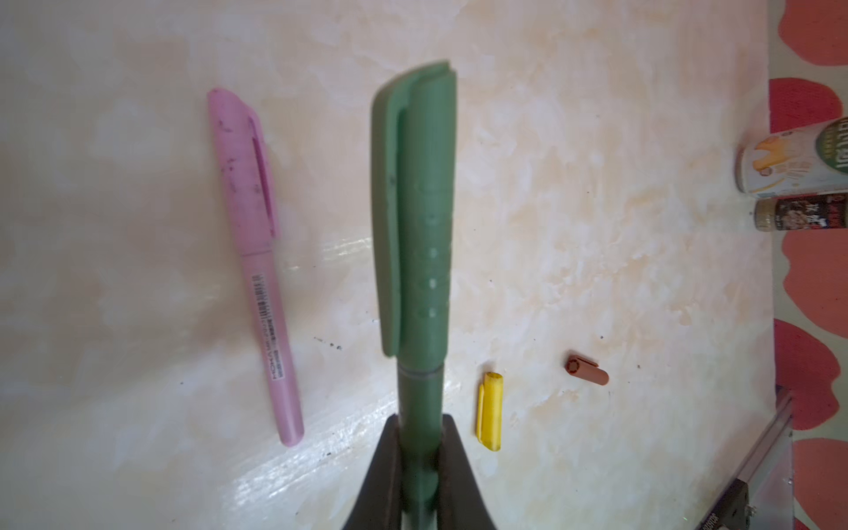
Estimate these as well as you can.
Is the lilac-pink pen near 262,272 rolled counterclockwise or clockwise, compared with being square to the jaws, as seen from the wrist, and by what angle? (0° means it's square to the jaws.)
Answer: CCW by 6 degrees
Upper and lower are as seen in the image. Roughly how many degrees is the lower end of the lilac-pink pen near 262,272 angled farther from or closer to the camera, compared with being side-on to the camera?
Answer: farther by 7 degrees
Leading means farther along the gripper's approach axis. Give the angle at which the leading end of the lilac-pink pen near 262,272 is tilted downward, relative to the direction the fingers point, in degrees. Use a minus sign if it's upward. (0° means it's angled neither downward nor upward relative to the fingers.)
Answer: -70
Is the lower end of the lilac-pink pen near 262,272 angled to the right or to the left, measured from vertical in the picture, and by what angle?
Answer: right by 9 degrees
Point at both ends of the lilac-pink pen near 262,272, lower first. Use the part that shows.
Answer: 291,446 and 233,89
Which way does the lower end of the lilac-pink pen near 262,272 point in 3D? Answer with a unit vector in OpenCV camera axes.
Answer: x=0.10, y=0.98, z=0.14
